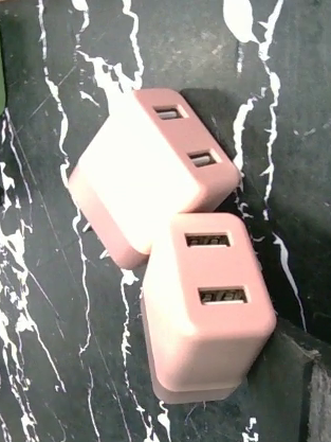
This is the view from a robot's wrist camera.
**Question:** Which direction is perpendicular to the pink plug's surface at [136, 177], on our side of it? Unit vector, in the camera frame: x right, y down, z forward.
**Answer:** (-0.60, 0.10, -0.80)

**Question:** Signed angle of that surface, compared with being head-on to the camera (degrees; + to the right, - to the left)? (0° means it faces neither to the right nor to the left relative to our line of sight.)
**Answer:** -40

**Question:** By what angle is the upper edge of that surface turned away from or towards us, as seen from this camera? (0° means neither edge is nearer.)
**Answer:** towards by 2°

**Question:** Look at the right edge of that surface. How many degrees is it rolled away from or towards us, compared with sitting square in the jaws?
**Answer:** towards by 41°

